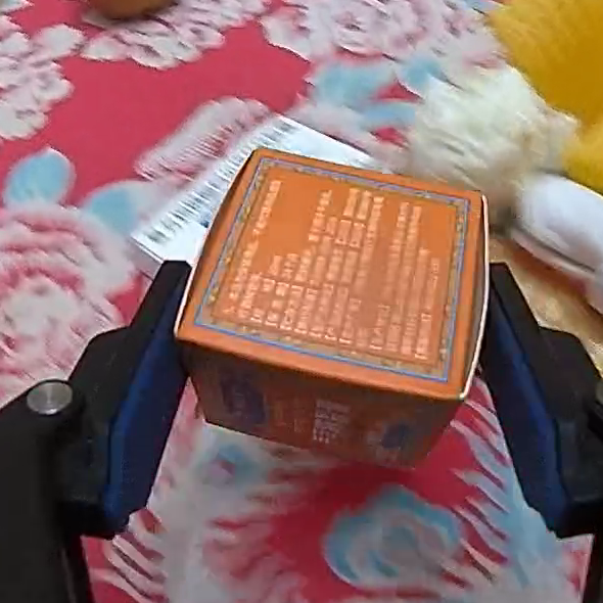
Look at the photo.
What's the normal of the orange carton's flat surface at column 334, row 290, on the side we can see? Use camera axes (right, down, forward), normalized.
x=0.02, y=-0.49, z=-0.87
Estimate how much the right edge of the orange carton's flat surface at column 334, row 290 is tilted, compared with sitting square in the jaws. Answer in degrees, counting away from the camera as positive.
4
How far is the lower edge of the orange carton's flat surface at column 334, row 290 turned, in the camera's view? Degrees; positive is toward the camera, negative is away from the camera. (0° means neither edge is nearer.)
31
